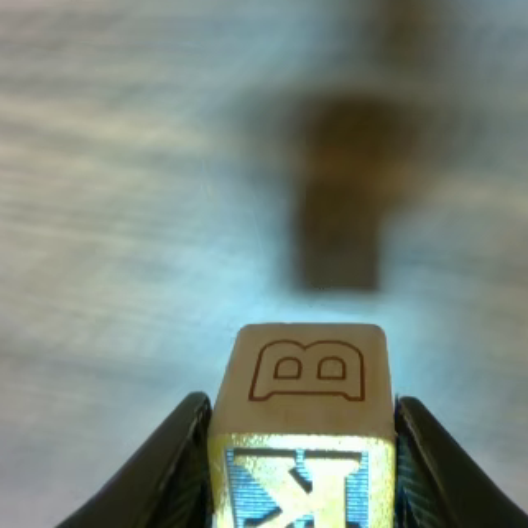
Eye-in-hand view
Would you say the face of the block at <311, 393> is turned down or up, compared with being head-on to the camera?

Up.

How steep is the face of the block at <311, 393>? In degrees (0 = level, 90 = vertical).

88 degrees.

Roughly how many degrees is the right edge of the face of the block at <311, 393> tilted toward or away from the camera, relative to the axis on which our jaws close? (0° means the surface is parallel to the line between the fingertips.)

3 degrees toward the camera.

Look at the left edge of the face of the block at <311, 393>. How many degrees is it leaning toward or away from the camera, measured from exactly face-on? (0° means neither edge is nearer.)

3 degrees away from the camera.

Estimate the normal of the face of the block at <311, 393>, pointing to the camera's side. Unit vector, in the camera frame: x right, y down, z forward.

(-0.07, -0.87, -0.48)

